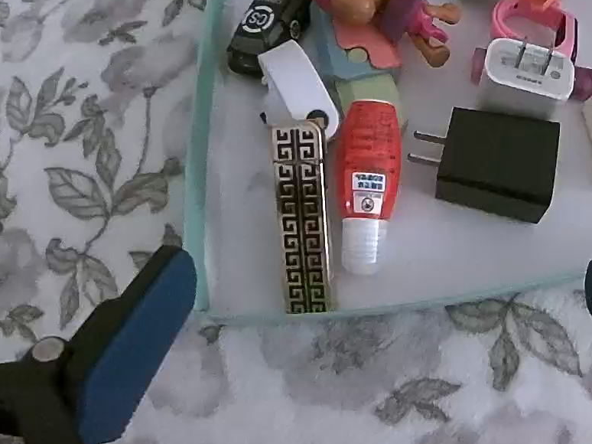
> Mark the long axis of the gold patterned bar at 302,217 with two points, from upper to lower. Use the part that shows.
294,121 and 312,312
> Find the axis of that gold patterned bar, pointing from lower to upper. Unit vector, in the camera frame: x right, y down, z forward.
(-0.09, -0.97, -0.21)
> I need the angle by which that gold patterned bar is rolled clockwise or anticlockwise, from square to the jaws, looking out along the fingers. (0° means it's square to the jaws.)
anticlockwise by 4 deg
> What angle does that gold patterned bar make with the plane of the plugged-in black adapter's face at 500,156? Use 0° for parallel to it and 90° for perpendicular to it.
31 deg
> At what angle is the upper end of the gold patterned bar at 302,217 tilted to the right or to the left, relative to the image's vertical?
left by 5 deg
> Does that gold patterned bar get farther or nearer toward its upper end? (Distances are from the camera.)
nearer
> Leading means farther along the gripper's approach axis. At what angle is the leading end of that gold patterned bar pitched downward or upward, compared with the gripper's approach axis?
up by 75 deg
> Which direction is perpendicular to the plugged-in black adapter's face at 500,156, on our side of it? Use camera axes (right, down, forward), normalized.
(-0.29, -0.31, -0.91)
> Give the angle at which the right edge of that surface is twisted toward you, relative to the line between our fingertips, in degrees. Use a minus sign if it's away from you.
7
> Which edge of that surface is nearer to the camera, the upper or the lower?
lower
